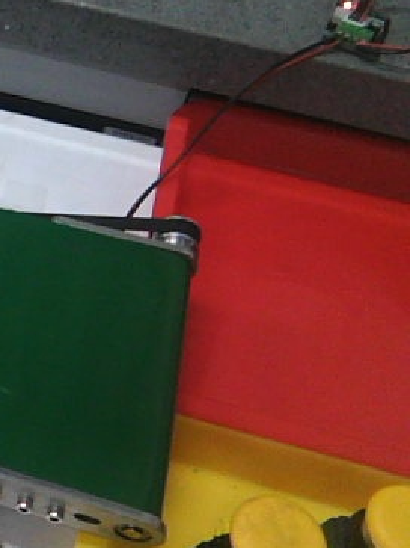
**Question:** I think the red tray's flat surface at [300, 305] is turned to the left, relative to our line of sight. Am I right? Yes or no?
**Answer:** no

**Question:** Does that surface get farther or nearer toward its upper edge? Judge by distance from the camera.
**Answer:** farther

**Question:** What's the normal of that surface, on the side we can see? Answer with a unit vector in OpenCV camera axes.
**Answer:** [0.33, -0.62, -0.71]

